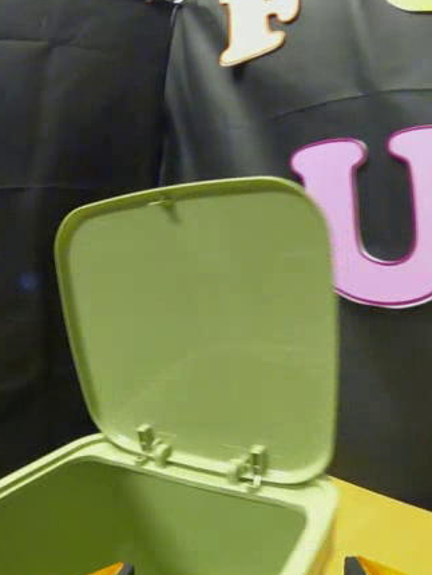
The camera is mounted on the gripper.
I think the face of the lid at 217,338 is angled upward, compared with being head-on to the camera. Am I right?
No

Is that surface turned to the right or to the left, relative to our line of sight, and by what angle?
To the left by 29 degrees

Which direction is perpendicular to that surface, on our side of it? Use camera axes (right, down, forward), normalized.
[-0.47, 0.12, -0.87]

